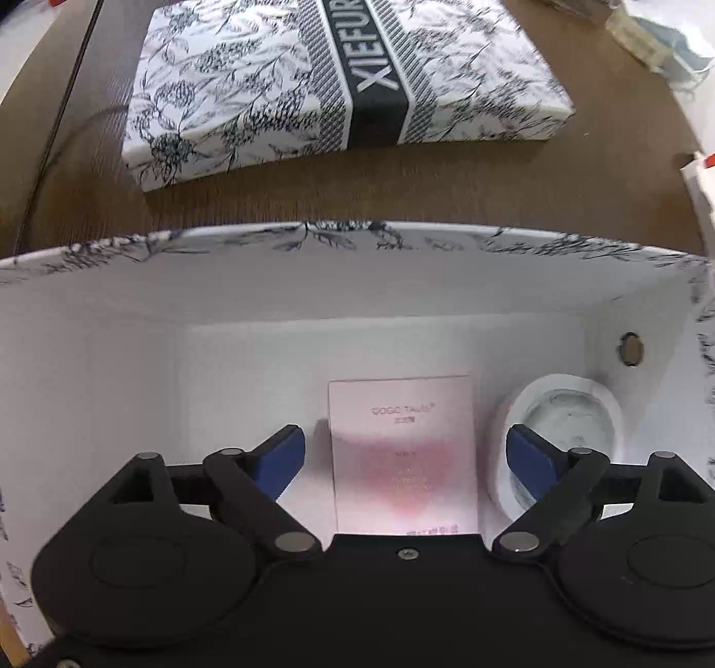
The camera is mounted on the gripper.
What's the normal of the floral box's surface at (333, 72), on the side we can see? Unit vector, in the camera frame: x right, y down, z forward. x=0.11, y=-0.17, z=-0.98
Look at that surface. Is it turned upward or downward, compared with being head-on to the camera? Upward
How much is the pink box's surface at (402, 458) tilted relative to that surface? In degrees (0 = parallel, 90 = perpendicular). 3 degrees
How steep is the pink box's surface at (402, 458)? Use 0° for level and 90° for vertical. 2 degrees
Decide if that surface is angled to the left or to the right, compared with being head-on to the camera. To the right
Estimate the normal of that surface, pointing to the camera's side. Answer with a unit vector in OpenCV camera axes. x=0.07, y=-0.19, z=-0.98
